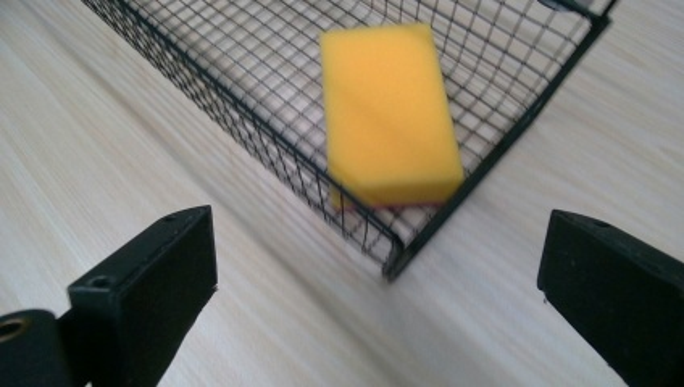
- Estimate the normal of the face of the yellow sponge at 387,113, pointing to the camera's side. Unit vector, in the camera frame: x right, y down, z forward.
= (-0.04, -0.38, -0.92)
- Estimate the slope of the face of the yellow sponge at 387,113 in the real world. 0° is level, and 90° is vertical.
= 1 degree
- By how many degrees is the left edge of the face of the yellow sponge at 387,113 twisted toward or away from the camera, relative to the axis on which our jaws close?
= 3 degrees away
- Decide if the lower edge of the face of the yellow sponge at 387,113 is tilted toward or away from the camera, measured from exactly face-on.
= Toward
